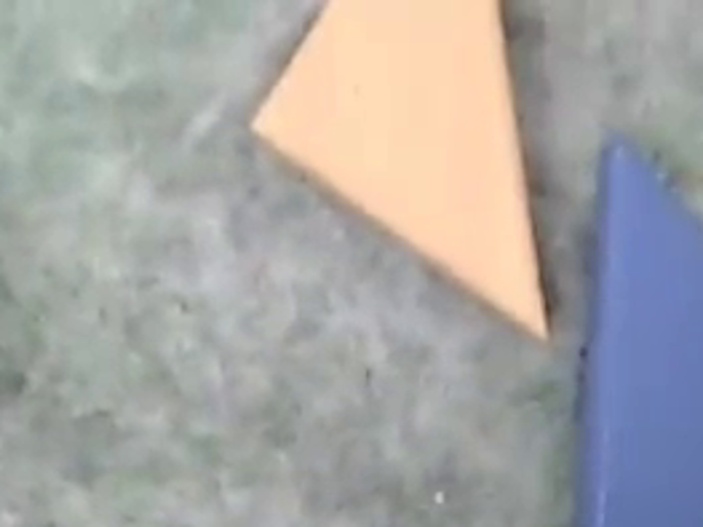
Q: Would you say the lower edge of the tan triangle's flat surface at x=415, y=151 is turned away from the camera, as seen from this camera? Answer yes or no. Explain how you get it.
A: Normal (right, down, forward): [-0.10, -0.13, -0.99]
Result: no
